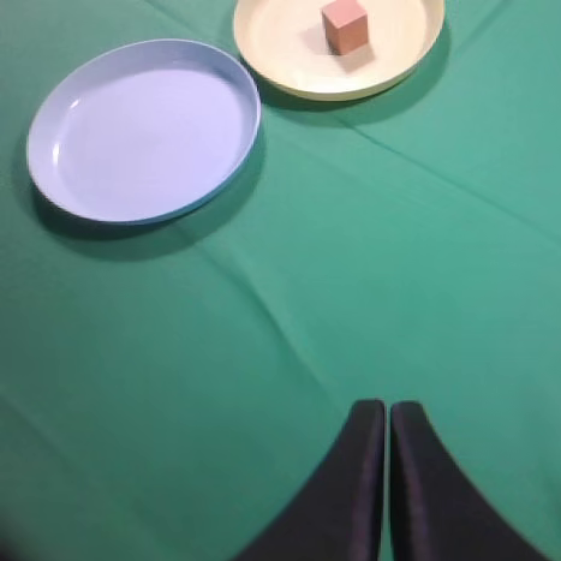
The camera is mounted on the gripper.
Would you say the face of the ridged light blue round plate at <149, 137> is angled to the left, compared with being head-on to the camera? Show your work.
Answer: Normal (right, down, forward): x=-0.22, y=-0.41, z=-0.88
Result: Yes.
